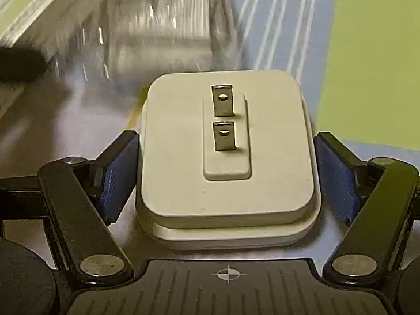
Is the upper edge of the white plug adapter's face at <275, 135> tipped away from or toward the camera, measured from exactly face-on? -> Away
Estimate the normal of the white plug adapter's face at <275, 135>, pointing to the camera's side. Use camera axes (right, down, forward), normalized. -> x=-0.05, y=-0.43, z=-0.90
